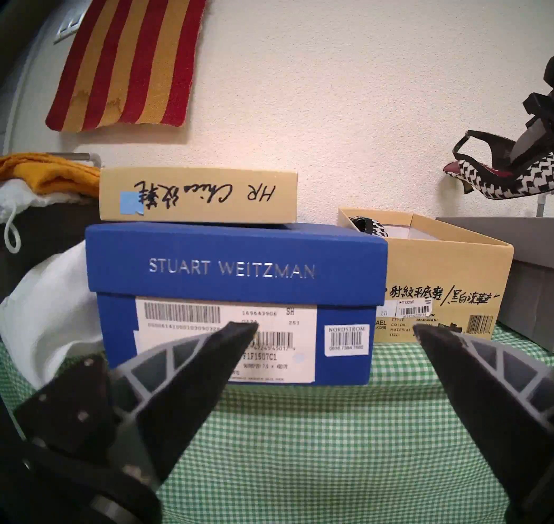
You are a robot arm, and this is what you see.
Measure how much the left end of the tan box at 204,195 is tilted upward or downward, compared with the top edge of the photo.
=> 0 deg.
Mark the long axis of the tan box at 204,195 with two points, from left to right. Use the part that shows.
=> 99,197 and 296,198
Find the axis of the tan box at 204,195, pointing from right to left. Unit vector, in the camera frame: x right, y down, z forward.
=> (-1.00, -0.01, 0.04)
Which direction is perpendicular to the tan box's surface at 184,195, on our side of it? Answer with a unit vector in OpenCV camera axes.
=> (-0.04, 0.24, -0.97)
